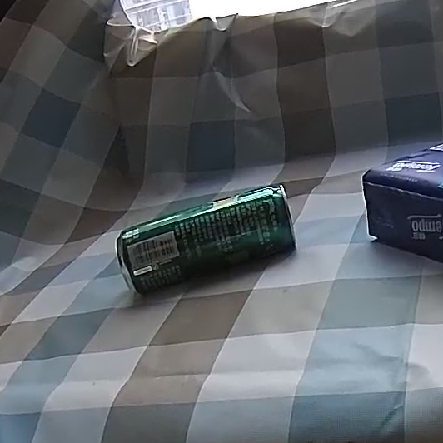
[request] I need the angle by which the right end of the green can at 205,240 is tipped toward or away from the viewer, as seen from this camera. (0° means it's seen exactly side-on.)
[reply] 4° toward the viewer
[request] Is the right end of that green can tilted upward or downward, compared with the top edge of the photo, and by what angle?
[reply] 18° upward
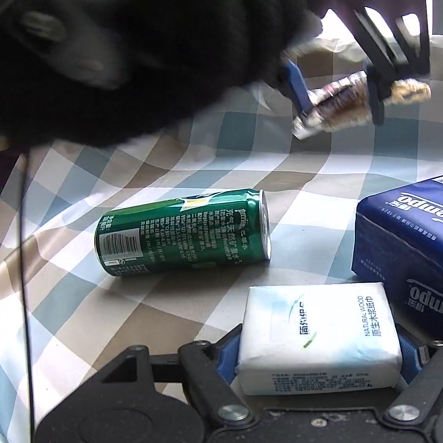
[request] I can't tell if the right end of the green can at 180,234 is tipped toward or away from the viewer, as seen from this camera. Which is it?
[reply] Toward the viewer
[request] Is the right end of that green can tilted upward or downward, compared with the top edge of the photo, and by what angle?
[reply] 7° upward
